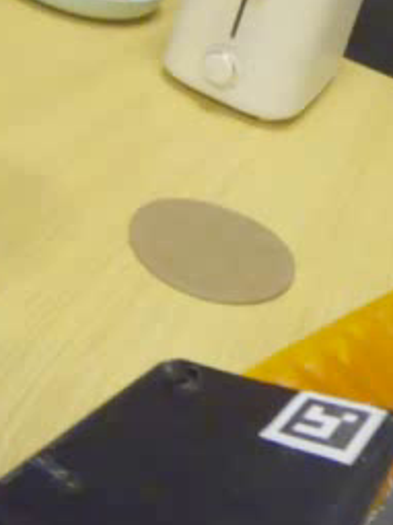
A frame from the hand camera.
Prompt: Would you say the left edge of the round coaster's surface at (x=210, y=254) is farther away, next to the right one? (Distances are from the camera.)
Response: No.

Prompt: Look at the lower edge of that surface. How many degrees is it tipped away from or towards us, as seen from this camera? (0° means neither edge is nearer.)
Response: Towards by 43 degrees.

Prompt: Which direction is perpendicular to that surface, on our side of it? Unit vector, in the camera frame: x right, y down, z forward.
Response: (0.15, -0.66, -0.73)

